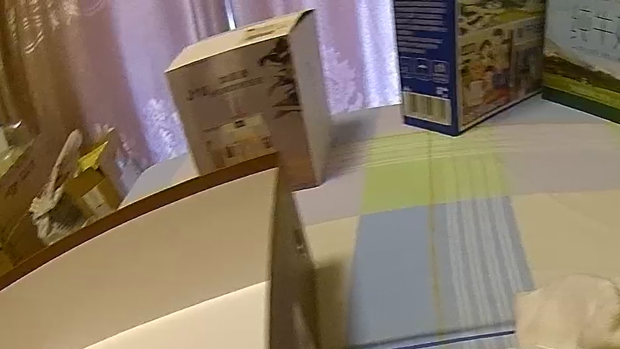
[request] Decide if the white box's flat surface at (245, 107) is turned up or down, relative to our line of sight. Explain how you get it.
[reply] Normal (right, down, forward): [-0.14, 0.49, -0.86]
Result: down
